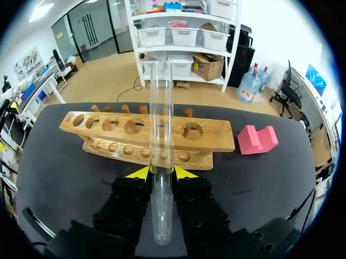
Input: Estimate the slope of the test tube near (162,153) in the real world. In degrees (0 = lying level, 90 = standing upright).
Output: 24°
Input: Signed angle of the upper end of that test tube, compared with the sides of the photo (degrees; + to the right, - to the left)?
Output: 0
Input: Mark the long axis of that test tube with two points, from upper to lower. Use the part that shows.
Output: (163,60) and (162,244)
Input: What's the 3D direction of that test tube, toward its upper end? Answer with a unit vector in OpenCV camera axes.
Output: (-0.01, -0.99, 0.16)
